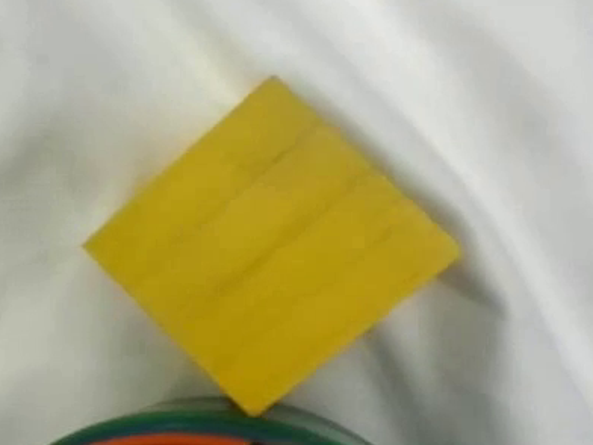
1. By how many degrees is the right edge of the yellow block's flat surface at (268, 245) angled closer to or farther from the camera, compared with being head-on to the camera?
Farther from the camera by 3 degrees.
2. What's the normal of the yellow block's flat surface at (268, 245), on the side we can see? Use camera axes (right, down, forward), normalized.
(0.08, -0.07, -0.99)
